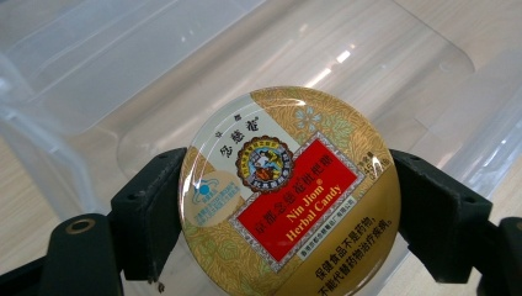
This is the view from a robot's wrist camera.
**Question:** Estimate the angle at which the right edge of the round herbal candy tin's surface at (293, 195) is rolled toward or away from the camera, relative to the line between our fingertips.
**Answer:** 2° away

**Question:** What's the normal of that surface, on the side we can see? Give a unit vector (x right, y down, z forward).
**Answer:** x=0.03, y=-0.17, z=-0.98

